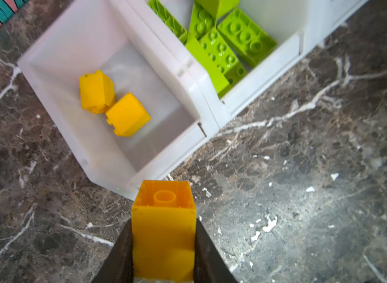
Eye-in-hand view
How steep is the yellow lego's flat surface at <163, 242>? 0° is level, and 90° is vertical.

12 degrees

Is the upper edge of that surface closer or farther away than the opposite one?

closer

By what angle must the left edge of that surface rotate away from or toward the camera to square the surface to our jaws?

turn it toward the camera by 3 degrees

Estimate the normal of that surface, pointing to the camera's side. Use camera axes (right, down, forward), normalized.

[0.15, 0.12, -0.98]

